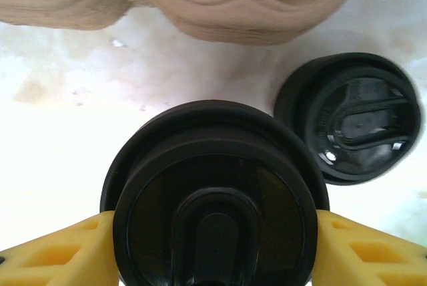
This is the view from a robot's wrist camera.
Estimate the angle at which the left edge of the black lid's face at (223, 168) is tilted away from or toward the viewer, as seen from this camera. 4° toward.
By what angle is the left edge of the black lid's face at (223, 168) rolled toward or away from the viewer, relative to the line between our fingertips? 2° toward.
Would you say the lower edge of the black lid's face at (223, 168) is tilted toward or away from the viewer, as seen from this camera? Away.
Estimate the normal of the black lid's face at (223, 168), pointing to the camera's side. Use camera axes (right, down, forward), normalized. (0.03, 0.19, -0.98)
